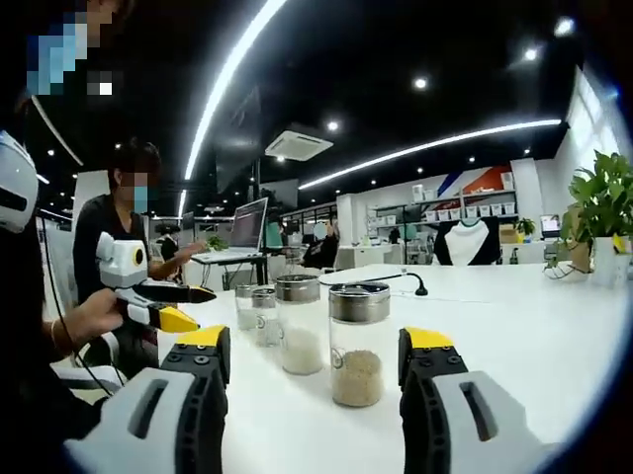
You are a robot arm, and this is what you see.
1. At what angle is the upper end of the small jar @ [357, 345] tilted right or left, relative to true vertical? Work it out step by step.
Ends: upper [356, 282]; lower [355, 406]
Axis, lower to upper (right, down, forward): x=-0.06, y=-1.00, z=0.02
Up: x=-0.04, y=-1.00, z=0.01
Result: 1° left
